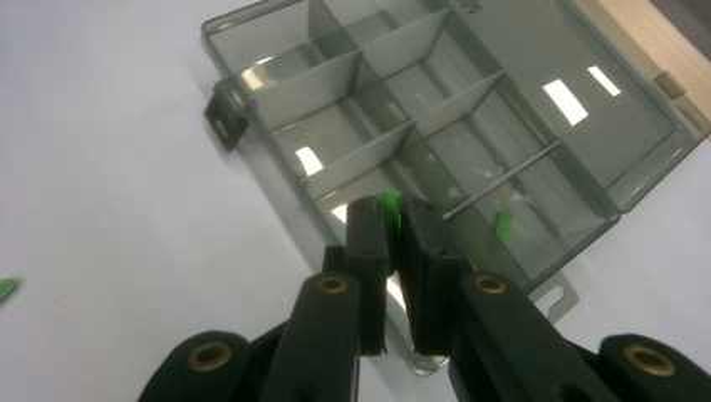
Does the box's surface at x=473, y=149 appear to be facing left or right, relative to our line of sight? right
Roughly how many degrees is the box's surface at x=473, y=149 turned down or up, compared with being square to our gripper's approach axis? up by 35°
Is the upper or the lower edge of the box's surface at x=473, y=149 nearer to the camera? lower
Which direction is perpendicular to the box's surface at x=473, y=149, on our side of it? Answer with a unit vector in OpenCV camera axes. [0.12, -0.29, -0.95]
